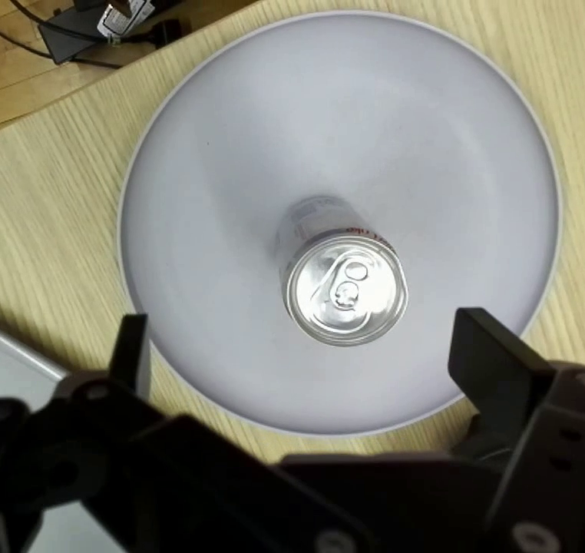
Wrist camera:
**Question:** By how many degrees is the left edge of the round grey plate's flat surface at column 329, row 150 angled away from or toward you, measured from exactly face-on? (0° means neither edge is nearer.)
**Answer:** 7 degrees toward

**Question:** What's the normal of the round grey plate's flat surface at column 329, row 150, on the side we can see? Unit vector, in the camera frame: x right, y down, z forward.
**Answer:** [0.07, 0.25, -0.97]

